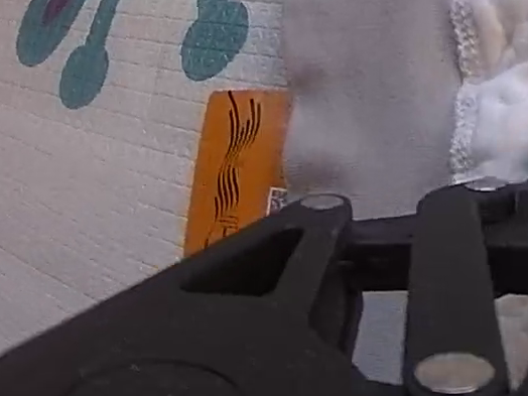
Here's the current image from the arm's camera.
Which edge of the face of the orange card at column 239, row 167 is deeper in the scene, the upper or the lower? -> Upper
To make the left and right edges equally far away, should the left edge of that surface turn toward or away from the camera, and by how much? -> Turn it toward the camera by 40°
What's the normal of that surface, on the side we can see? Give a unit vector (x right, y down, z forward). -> [-0.60, -0.25, -0.77]
